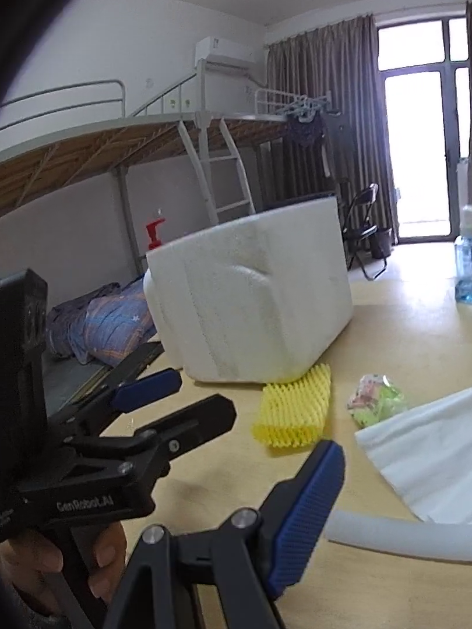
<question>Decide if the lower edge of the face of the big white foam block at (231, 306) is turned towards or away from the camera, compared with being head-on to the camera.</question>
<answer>Away</answer>
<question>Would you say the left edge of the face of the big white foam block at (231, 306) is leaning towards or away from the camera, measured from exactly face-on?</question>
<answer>Away</answer>
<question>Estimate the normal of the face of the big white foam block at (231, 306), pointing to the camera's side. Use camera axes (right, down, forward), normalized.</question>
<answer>(-0.55, 0.42, -0.72)</answer>
